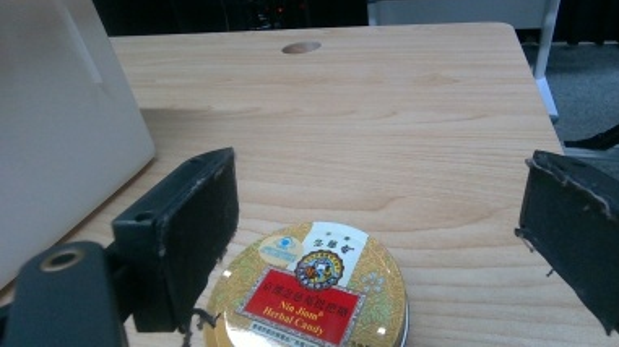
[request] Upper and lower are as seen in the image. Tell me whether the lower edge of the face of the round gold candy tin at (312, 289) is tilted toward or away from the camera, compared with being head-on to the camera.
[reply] Toward.
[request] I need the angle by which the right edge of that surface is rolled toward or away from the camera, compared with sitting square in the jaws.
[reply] 6° toward.
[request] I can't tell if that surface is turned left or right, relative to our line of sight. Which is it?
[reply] Left.
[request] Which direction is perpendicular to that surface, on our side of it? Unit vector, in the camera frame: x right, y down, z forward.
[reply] [-0.16, -0.78, -0.60]
